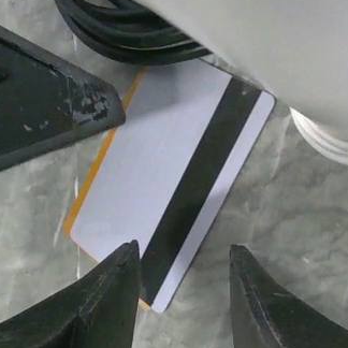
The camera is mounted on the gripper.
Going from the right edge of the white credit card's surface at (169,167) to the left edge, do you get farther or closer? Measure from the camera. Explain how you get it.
Normal (right, down, forward): [-0.55, -0.09, -0.83]
Result: farther
